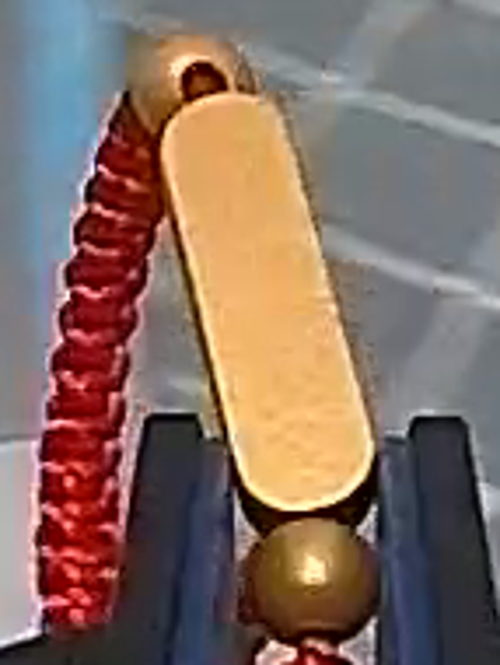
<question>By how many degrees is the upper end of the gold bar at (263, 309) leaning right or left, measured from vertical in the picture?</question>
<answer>left by 14 deg</answer>
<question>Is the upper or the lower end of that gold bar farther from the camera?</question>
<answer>upper</answer>
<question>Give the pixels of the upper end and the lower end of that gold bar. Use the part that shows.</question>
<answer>(208, 95) and (318, 522)</answer>
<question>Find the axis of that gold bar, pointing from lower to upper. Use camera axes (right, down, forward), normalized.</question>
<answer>(-0.17, -0.69, 0.71)</answer>
